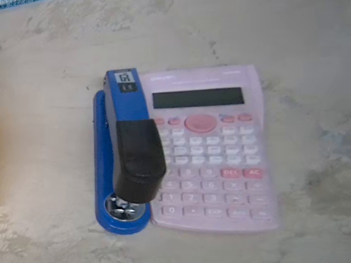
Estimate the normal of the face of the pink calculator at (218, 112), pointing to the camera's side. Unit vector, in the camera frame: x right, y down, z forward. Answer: x=0.27, y=-0.62, z=-0.73
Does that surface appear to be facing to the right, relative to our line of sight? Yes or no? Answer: yes
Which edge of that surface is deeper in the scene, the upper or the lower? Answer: the upper edge
